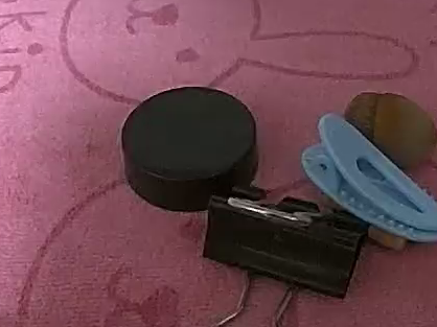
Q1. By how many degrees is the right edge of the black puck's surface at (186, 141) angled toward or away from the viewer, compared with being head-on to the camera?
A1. 6 degrees toward.

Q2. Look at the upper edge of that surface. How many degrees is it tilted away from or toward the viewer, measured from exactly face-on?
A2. 45 degrees away.

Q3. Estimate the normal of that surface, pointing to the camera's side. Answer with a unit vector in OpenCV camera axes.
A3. (-0.04, -0.69, -0.73)

